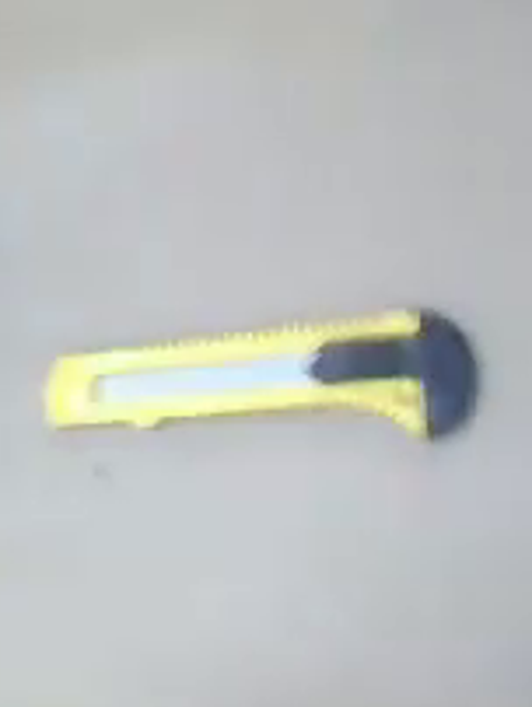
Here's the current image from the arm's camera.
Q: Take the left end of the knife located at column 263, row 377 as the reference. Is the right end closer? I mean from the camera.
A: Yes
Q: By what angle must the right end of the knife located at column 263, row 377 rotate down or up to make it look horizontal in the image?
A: Turn it down by 4°
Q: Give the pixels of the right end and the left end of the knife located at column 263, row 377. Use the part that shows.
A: column 478, row 361 and column 46, row 391
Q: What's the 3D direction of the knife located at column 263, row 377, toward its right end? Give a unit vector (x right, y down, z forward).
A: [0.99, -0.07, -0.15]
